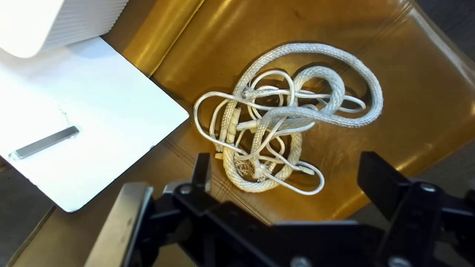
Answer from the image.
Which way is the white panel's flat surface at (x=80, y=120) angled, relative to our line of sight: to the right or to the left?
to the right

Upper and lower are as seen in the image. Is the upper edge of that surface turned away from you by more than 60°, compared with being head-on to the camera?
no

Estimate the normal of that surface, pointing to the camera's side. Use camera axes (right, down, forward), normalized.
(0.50, -0.58, -0.64)

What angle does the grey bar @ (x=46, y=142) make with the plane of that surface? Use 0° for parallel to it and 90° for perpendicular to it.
0°

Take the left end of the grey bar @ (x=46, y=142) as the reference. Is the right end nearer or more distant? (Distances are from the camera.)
more distant

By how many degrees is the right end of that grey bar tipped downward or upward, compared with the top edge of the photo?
upward by 24°

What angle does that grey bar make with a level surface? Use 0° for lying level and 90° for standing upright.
62°

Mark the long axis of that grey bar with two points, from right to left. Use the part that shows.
(x=78, y=128) and (x=9, y=159)

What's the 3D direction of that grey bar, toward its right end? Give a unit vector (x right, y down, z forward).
(0.47, -0.43, 0.77)

